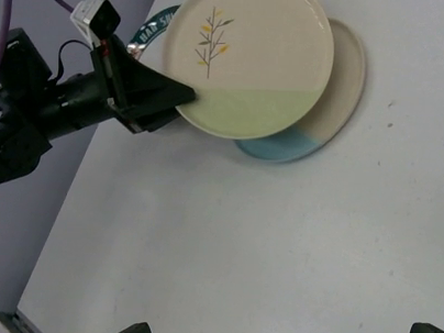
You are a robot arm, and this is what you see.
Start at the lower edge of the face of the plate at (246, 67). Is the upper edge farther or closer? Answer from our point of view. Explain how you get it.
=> Normal (right, down, forward): [-0.28, -0.30, -0.91]
Result: Farther
